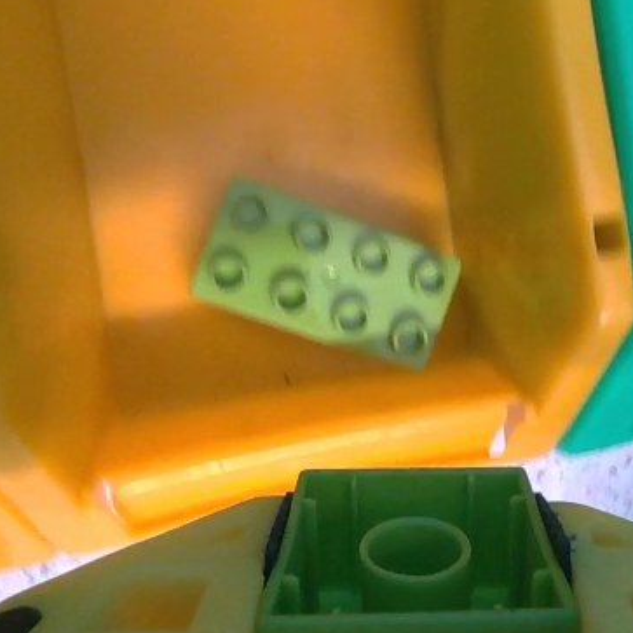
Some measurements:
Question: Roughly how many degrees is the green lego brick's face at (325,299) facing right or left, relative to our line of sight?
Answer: right by 7°

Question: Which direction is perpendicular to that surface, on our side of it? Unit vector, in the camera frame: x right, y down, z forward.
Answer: x=0.10, y=0.00, z=-0.99

